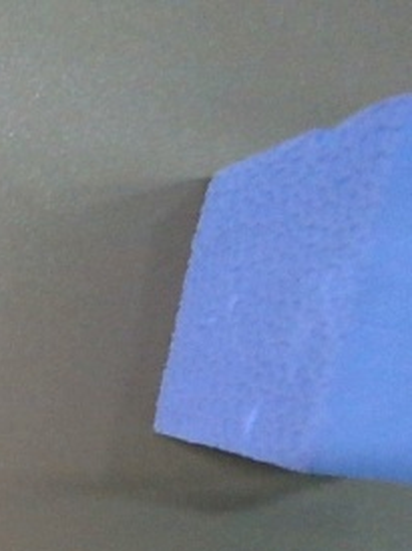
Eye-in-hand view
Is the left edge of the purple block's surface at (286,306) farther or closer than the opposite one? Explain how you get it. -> Normal (right, down, forward): x=-0.88, y=-0.20, z=-0.43
Result: farther
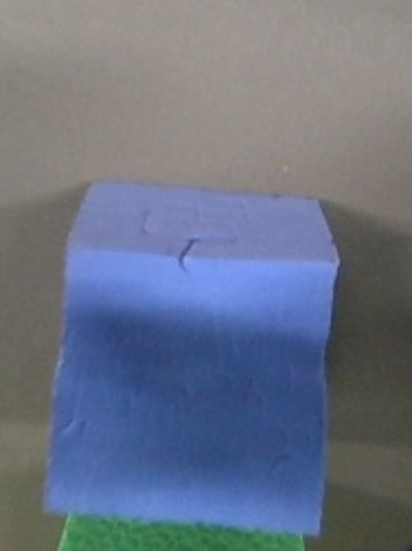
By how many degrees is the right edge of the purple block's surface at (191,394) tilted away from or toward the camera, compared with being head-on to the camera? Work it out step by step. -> Normal (right, down, forward): x=-0.02, y=0.25, z=-0.97
Result: toward by 2 degrees
